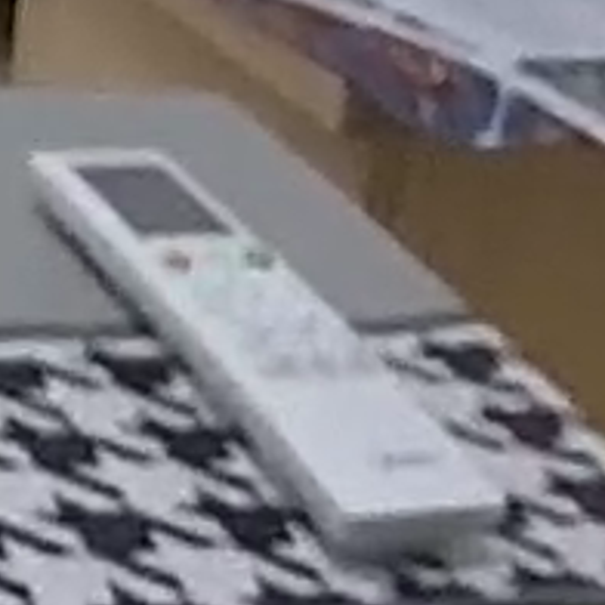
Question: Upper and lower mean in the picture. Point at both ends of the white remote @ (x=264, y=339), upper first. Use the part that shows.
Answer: (x=53, y=132) and (x=463, y=555)

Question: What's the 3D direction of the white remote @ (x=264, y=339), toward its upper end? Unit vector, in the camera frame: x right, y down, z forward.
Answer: (-0.52, -0.45, 0.72)

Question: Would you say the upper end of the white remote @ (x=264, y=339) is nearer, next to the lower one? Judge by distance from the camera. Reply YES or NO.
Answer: NO

